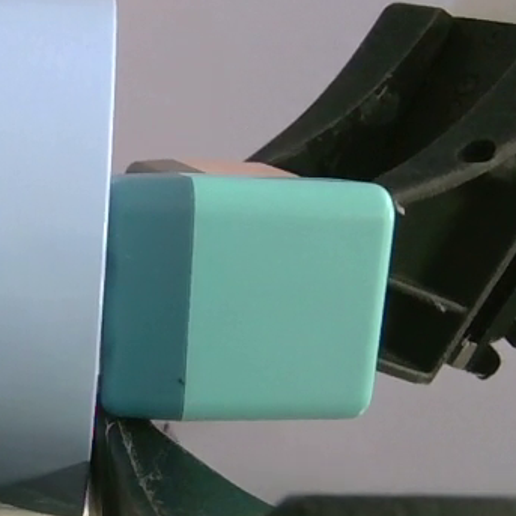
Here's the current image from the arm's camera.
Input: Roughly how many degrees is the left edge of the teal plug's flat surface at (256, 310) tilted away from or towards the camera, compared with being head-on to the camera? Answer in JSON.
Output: {"direction": "towards", "degrees": 19}
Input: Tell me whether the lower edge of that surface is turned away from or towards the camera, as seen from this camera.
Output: away
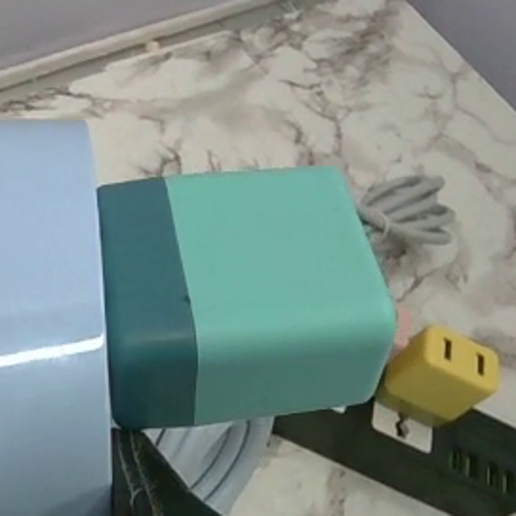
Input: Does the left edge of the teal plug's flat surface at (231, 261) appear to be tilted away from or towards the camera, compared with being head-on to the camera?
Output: towards
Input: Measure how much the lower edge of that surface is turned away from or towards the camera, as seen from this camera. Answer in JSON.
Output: {"direction": "towards", "degrees": 43}
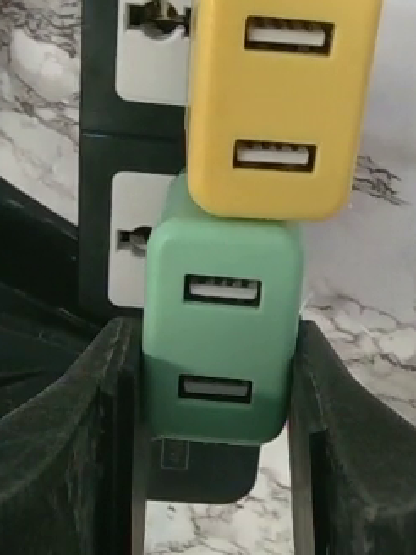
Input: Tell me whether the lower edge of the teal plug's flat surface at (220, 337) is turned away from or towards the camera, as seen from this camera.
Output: away
